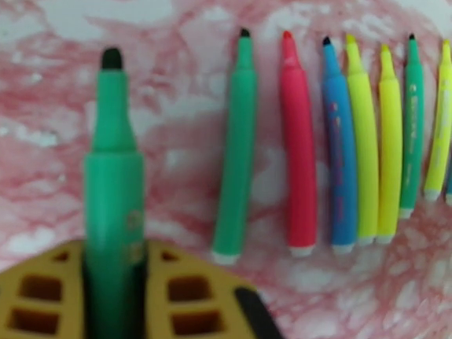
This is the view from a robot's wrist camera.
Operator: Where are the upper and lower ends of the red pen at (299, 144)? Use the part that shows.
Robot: (284, 31) and (300, 256)
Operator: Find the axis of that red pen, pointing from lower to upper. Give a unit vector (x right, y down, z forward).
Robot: (-0.05, -1.00, 0.03)
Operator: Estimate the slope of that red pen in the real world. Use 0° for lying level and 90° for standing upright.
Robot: 1 deg.
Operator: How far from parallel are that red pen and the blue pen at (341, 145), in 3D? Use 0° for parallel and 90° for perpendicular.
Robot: 1 deg.
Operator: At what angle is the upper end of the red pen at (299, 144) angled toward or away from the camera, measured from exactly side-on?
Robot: 5 deg away from the camera.
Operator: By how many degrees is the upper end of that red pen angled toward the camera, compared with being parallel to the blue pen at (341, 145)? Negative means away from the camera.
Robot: -1
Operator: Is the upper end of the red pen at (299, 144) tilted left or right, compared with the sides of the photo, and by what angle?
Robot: 4 deg left.
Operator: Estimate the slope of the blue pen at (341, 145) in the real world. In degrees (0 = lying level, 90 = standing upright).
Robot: 0 deg.
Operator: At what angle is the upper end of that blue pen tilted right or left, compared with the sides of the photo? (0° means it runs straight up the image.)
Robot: 5 deg left.
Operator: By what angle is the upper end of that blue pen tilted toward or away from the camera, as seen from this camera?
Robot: 3 deg away from the camera.
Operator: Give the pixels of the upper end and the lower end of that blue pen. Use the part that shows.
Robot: (324, 37) and (342, 253)
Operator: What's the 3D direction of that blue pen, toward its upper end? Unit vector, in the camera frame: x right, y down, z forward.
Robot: (-0.06, -1.00, 0.02)
